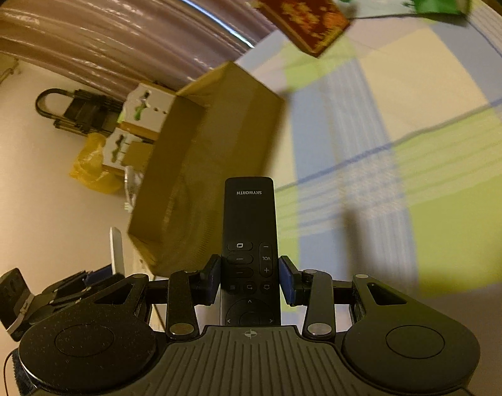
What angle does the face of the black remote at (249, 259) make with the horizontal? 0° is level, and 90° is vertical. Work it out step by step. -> Normal (right, down, forward): (0.00, -0.53, -0.85)
Up: (-0.71, -0.28, -0.65)
Result: 46 degrees.
